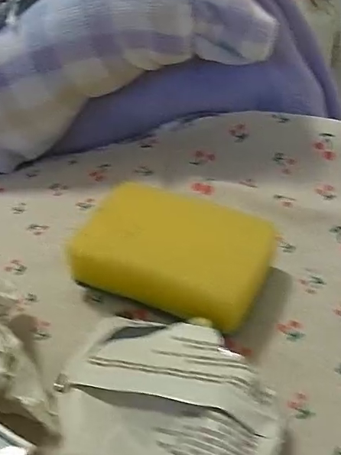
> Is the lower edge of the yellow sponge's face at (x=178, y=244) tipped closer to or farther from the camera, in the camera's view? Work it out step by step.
Normal (right, down, forward): (-0.05, -0.72, -0.69)
Result: closer to the camera
